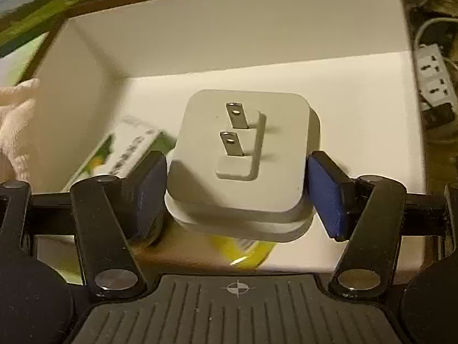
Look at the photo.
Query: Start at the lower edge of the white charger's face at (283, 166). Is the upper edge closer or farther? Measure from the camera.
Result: farther
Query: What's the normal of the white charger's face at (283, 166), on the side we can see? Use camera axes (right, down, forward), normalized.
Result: x=-0.16, y=-0.50, z=-0.85
